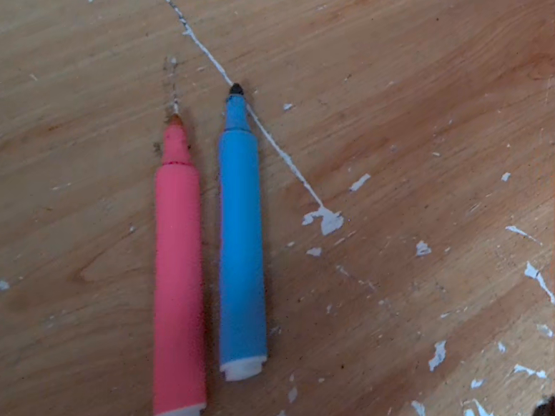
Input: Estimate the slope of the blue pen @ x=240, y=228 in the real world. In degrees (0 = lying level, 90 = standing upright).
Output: 0°
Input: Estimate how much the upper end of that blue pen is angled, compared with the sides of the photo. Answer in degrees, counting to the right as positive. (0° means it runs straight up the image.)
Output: -2
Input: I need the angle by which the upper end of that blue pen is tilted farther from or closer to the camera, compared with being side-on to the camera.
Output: Farther from the camera by 19°
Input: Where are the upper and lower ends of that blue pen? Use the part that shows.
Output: x=236, y=83 and x=245, y=378
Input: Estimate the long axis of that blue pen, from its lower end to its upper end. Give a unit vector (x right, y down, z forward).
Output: [-0.07, -0.94, 0.33]
